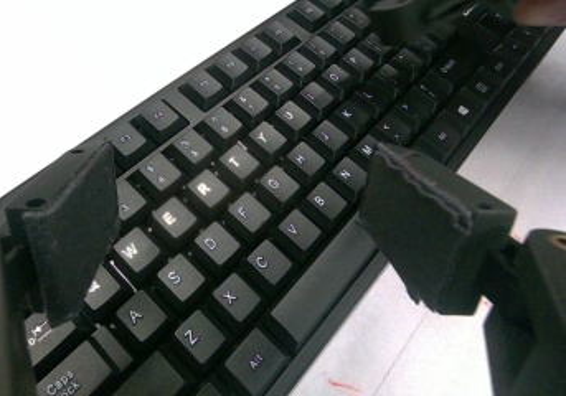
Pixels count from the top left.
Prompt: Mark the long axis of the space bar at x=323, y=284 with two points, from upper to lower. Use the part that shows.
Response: x=369, y=226 and x=277, y=341

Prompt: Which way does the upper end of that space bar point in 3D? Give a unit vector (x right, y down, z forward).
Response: [0.60, -0.61, 0.51]

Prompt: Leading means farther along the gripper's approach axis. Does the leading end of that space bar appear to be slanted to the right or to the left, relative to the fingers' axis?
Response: right

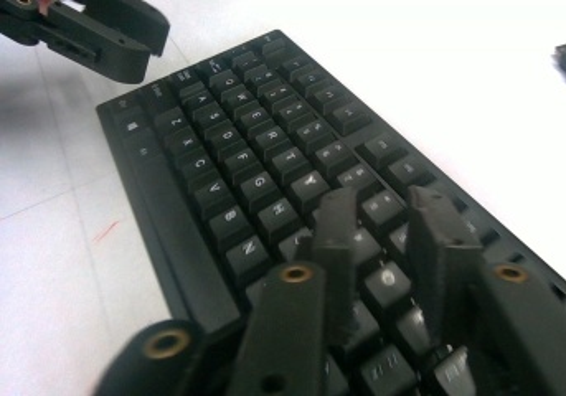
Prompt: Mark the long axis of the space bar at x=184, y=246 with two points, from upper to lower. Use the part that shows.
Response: x=146, y=161 and x=222, y=330

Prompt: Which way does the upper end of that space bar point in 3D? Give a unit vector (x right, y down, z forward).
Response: [-0.46, -0.65, 0.61]

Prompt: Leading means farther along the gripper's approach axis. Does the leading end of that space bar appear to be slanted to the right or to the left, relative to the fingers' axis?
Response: left

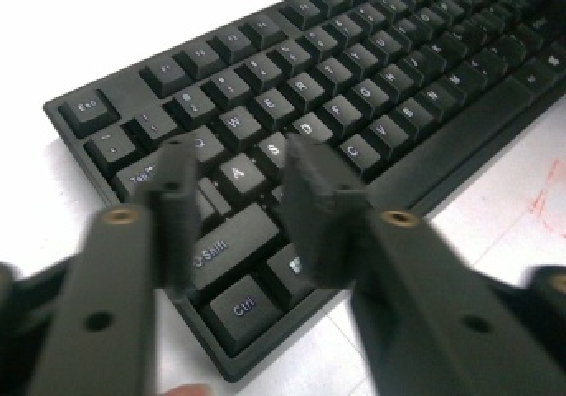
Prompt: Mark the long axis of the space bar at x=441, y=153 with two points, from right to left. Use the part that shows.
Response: x=522, y=86 and x=376, y=208

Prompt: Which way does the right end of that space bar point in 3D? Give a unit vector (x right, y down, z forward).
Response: [0.71, -0.51, 0.49]

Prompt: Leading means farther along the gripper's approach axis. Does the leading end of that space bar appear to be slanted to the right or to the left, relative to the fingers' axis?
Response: right

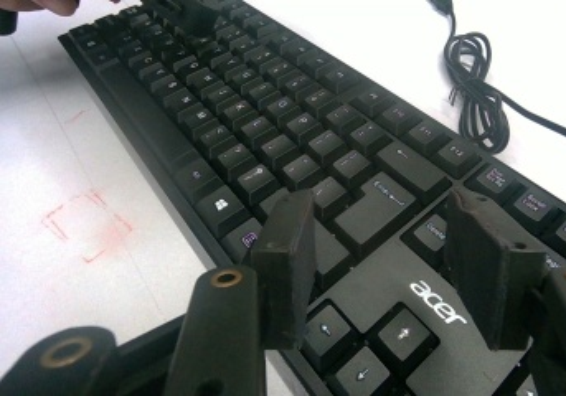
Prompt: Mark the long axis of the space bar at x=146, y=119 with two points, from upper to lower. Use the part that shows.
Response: x=106, y=67 and x=182, y=164

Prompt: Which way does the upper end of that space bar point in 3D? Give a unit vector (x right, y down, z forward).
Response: [-0.56, -0.59, 0.59]

